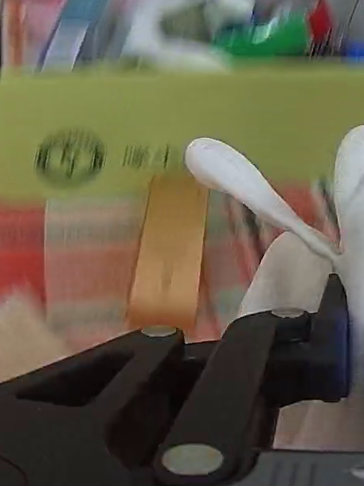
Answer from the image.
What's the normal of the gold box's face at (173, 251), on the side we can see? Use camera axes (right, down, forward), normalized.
(0.10, -0.58, -0.81)
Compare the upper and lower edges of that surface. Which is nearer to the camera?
The lower edge.
